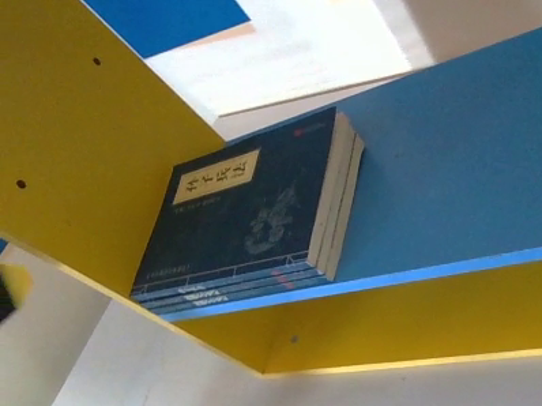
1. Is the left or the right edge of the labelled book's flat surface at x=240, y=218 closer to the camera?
the right edge
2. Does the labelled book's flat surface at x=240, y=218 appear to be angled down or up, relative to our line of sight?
up
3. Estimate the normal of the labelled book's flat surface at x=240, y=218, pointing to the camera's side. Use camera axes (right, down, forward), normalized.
[-0.66, -0.52, -0.54]
